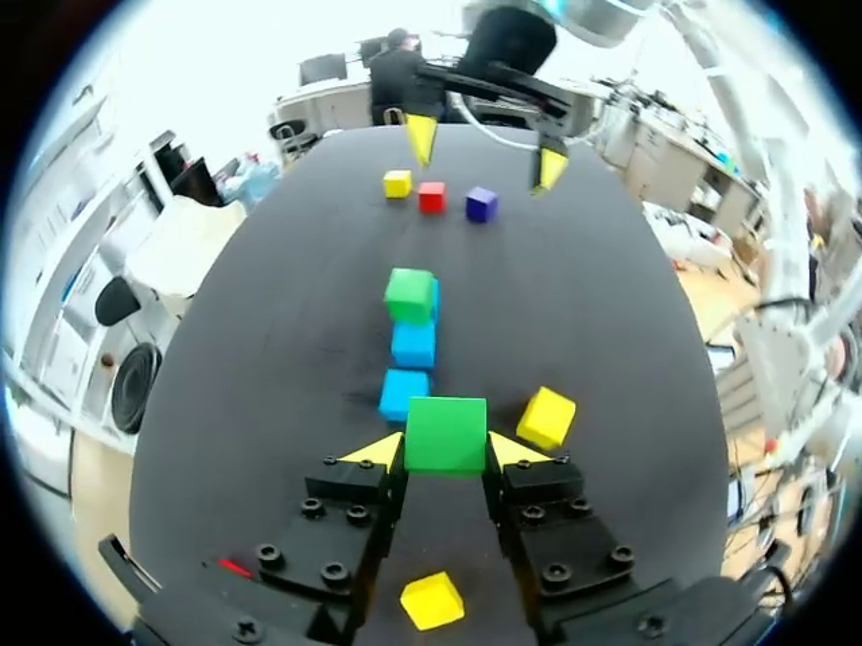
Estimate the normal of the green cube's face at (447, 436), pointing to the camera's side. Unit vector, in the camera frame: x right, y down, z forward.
(-0.04, -0.54, -0.84)

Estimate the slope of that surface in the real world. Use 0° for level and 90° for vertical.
1°

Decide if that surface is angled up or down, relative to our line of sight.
Up

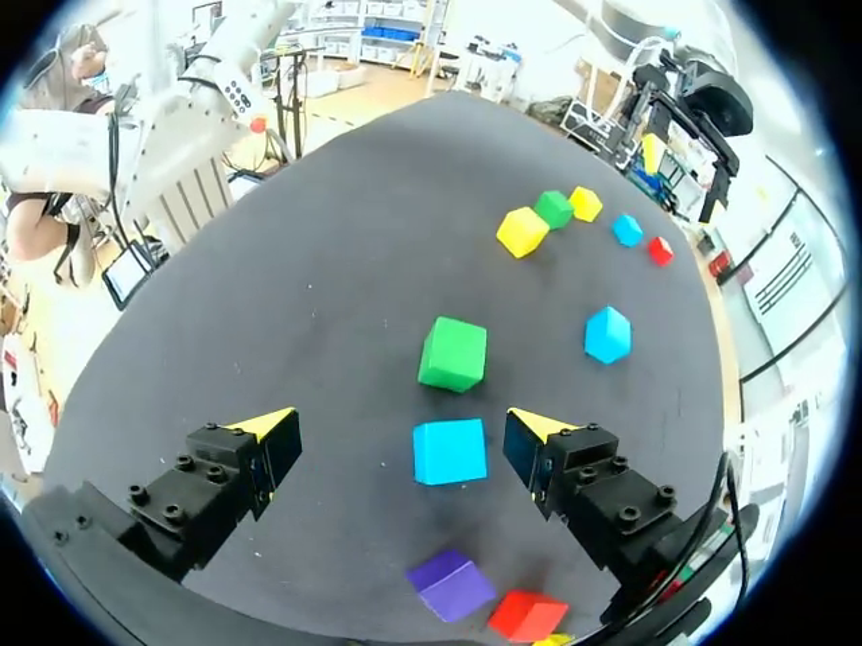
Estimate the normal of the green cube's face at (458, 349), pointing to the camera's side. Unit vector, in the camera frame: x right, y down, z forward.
(0.23, -0.46, -0.86)

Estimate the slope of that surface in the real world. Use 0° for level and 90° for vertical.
1°

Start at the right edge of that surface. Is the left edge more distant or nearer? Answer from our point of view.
Nearer

